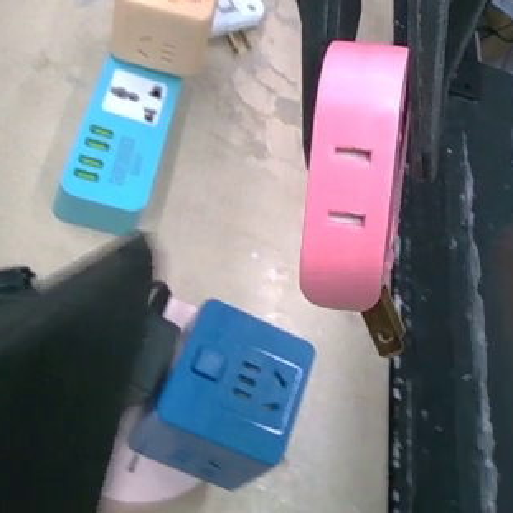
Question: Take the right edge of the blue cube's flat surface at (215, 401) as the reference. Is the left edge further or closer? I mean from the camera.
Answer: Closer.

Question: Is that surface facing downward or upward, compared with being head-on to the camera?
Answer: Upward.

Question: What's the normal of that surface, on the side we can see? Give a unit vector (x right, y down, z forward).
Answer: [0.33, -0.40, -0.85]

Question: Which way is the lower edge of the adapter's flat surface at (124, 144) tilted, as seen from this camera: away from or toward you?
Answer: Toward me.

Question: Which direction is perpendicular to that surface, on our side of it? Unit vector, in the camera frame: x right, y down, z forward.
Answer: [0.30, -0.42, -0.86]

